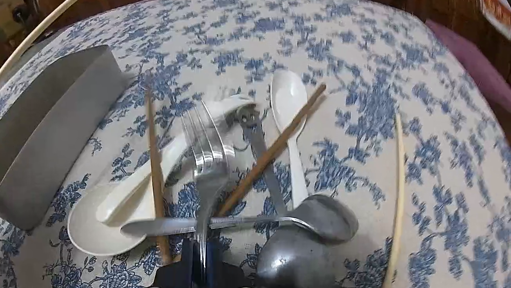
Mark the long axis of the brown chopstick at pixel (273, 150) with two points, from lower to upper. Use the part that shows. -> (218, 216) and (324, 84)
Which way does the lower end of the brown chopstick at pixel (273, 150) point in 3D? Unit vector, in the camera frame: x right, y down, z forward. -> [-0.58, 0.66, -0.49]
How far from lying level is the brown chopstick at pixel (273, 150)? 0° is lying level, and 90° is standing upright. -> 3 degrees
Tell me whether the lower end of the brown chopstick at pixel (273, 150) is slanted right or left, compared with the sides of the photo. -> left
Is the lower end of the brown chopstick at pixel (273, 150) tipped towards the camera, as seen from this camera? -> yes
